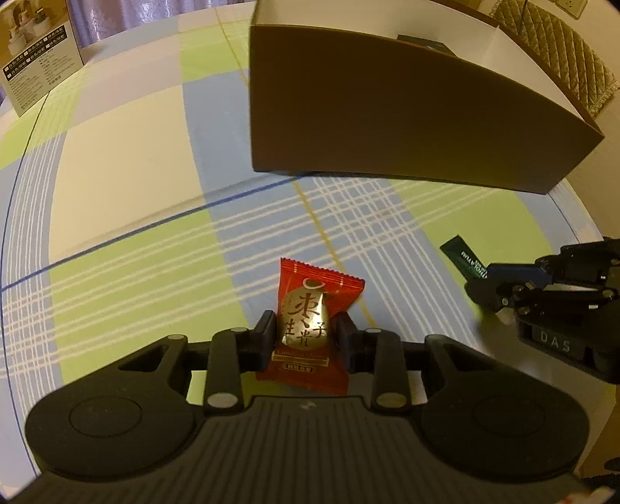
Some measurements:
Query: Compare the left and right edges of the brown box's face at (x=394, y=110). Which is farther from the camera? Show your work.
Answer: Normal (right, down, forward): x=0.08, y=0.91, z=-0.41
Result: Right.
